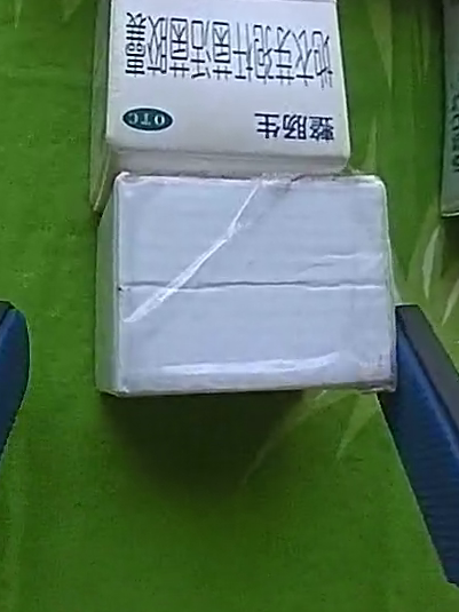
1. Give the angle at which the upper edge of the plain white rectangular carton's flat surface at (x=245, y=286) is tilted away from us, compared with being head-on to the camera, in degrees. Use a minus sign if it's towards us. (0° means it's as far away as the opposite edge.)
7
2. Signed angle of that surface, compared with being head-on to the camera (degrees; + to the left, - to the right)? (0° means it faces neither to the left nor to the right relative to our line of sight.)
-17
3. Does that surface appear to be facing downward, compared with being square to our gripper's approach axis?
No
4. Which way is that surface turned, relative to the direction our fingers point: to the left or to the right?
Right
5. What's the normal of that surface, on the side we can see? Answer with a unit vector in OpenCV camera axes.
(0.26, -0.09, -0.96)
